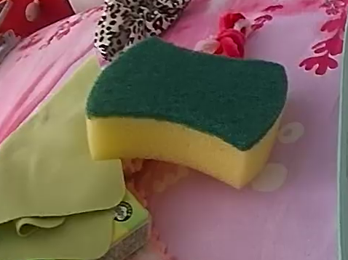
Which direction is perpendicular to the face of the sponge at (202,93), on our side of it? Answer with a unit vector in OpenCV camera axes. (-0.01, -0.78, -0.63)
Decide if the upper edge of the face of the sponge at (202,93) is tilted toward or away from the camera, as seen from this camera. away from the camera
